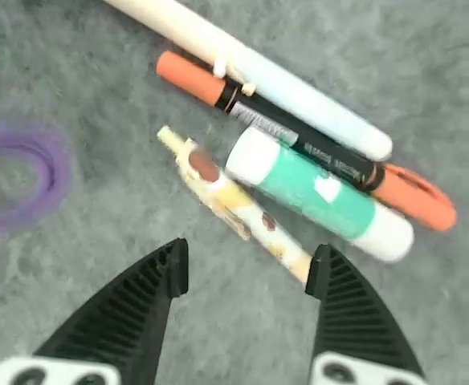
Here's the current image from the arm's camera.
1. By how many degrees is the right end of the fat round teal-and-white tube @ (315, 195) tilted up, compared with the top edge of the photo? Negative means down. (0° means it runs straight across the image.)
-30
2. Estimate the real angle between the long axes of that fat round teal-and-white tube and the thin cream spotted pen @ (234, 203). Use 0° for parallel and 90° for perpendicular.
14°.
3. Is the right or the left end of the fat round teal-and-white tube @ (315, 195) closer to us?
Left.
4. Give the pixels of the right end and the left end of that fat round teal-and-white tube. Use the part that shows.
(410, 249) and (233, 147)
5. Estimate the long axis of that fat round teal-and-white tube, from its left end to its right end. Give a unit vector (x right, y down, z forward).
(0.85, 0.47, 0.21)
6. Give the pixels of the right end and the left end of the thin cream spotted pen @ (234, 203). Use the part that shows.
(313, 276) and (157, 133)
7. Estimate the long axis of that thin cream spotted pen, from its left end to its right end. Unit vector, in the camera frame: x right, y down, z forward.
(0.73, 0.67, 0.14)
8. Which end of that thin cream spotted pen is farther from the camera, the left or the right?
Right.
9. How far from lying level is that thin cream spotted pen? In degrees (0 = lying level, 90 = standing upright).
7°.
